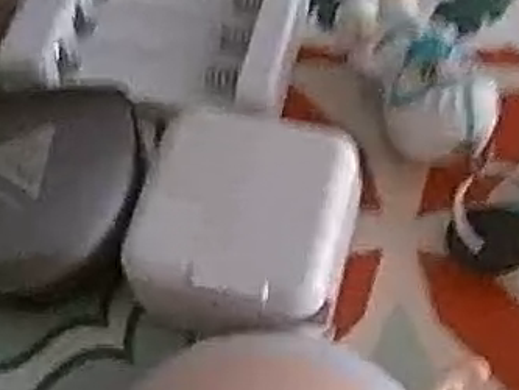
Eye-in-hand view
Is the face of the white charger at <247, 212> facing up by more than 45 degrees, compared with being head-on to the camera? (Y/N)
N

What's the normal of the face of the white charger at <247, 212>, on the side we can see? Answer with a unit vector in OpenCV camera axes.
x=-0.08, y=-0.49, z=-0.87

